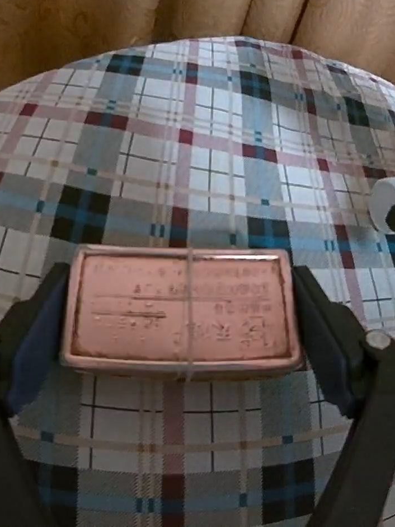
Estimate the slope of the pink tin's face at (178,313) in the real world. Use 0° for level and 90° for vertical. 10°.
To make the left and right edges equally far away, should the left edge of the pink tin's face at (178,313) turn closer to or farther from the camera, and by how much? Turn it farther from the camera by 2°.
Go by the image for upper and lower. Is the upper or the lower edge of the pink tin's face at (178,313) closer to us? Lower.
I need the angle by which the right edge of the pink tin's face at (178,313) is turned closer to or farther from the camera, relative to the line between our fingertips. Farther by 2°.
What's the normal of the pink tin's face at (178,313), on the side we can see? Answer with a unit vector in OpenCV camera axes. (0.09, -0.39, -0.92)
